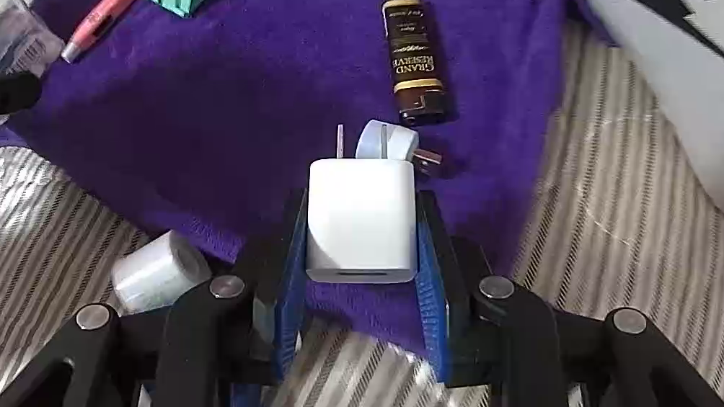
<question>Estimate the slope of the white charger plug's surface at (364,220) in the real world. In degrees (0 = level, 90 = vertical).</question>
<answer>8°.</answer>
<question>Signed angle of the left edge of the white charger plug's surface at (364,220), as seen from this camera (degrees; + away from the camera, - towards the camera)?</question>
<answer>2</answer>
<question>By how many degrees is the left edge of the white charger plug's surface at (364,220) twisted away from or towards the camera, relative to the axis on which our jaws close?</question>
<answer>Away by 3°.</answer>
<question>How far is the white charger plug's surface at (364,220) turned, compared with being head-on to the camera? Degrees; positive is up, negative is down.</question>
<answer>10</answer>
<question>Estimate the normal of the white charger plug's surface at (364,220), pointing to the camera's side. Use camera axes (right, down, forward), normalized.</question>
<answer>x=-0.05, y=-0.21, z=-0.98</answer>
